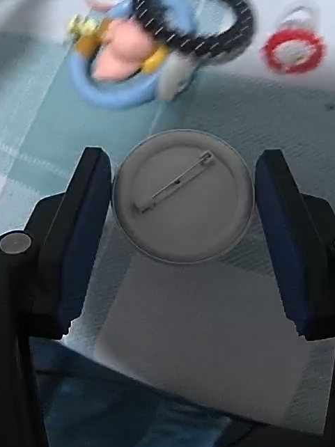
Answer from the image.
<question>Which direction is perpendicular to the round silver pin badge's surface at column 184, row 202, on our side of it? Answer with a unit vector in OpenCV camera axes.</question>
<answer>x=-0.18, y=0.02, z=-0.98</answer>
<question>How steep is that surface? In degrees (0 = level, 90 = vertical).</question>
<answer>12 degrees</answer>
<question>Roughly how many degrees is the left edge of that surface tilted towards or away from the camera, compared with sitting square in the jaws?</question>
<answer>away from the camera by 9 degrees</answer>
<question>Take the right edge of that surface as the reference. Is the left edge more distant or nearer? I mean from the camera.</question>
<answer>more distant</answer>
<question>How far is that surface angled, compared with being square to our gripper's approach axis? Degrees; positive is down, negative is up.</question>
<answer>-37</answer>
